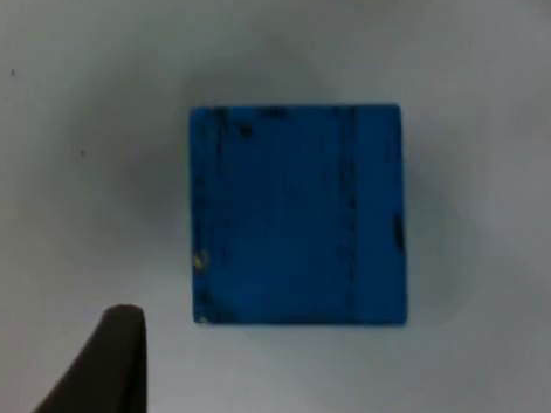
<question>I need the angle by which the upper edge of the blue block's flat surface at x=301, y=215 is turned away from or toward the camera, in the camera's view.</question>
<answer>2° toward the camera.</answer>
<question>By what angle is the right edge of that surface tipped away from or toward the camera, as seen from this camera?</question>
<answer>7° away from the camera.</answer>
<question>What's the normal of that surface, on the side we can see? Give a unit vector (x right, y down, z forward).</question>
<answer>(0.08, 0.02, -1.00)</answer>
